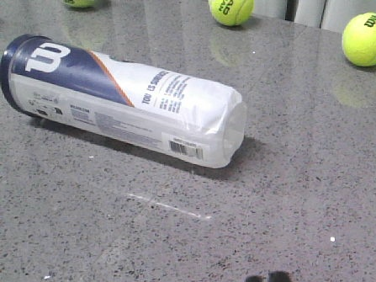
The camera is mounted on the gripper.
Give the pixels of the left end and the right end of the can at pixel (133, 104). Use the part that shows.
(0, 61) and (243, 139)
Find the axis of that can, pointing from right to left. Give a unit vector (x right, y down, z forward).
x=-0.89, y=-0.28, z=0.37
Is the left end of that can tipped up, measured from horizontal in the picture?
Yes.
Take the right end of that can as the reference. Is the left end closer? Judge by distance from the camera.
No.
